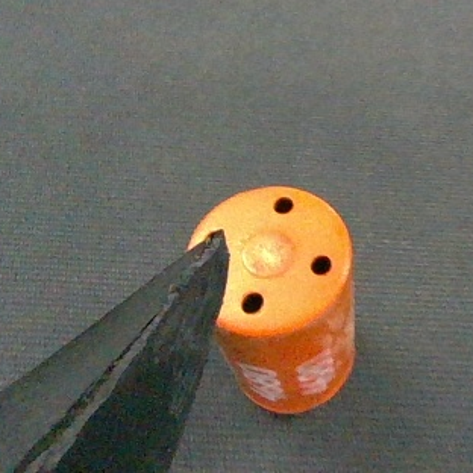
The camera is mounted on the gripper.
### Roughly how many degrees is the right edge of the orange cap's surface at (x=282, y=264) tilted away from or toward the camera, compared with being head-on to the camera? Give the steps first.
Normal (right, down, forward): [-0.17, -0.48, -0.86]
Result: toward the camera by 8 degrees

